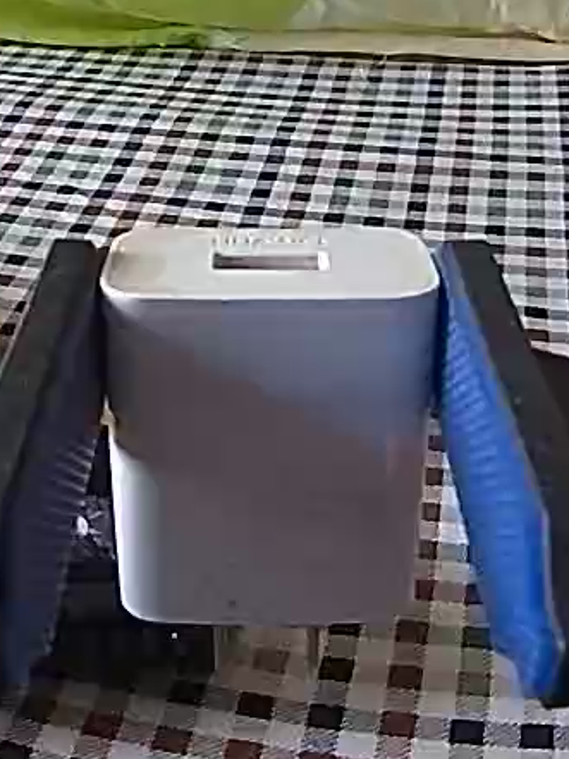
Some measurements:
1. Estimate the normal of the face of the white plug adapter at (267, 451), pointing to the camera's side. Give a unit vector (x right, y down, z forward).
x=0.01, y=0.48, z=-0.87
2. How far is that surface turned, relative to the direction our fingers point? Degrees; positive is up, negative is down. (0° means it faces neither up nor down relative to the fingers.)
7
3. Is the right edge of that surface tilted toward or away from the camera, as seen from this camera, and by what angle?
0 degrees.
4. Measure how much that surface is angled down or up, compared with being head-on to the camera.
Down by 33 degrees.
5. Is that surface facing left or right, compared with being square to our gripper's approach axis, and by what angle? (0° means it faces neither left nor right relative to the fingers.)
Left by 1 degree.
